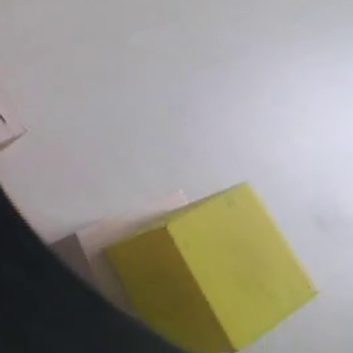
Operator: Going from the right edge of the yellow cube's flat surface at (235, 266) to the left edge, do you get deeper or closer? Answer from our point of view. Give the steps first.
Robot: Normal (right, down, forward): (0.58, -0.29, -0.76)
Result: Closer.
